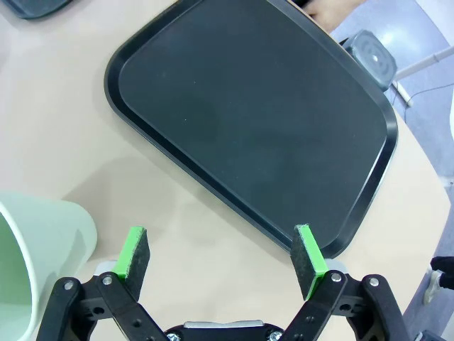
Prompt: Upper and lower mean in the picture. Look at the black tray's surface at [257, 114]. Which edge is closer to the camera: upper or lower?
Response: Lower

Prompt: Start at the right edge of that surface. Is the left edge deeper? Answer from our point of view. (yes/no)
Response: No

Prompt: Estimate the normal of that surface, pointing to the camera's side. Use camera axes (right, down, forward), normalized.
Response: (0.23, -0.09, -0.97)

